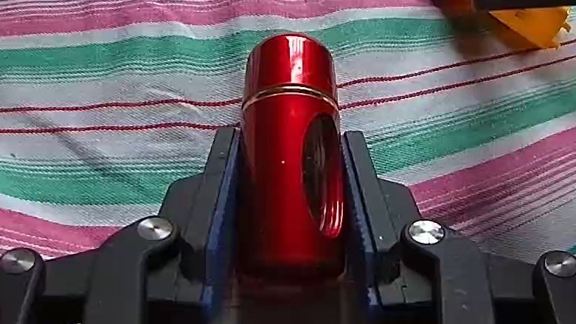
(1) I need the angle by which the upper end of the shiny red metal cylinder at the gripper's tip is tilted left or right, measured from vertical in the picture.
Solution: 0 degrees
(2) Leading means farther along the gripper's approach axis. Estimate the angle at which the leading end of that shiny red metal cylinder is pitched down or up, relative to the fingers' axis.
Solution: 36 degrees up
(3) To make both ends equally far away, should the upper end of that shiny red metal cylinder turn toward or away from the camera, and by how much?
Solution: Turn it 24 degrees toward the camera
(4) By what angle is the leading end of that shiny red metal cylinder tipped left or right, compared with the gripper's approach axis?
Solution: 0 degrees
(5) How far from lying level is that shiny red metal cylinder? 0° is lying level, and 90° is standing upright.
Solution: 4 degrees
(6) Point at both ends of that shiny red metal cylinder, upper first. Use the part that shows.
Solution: <289, 34> and <290, 284>
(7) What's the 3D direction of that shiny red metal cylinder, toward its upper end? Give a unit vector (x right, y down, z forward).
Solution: [0.00, -0.93, 0.37]
